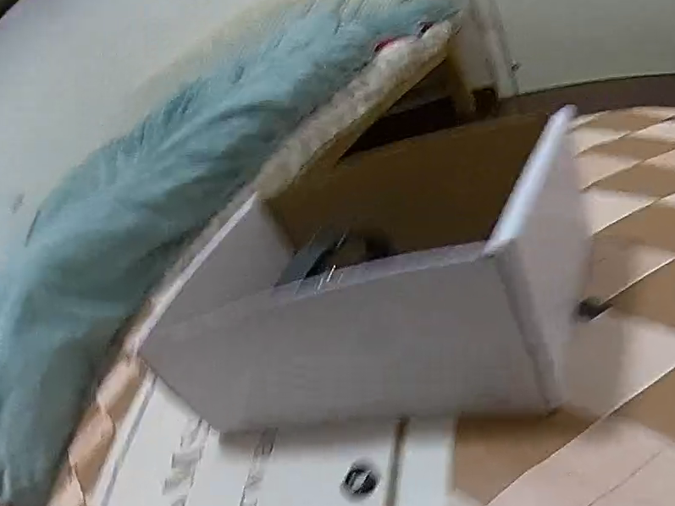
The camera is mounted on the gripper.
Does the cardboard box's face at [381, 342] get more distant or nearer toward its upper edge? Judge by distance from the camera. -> Nearer
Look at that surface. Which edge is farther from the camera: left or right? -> Left
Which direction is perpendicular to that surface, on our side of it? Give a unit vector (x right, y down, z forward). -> x=-0.38, y=0.58, z=-0.72
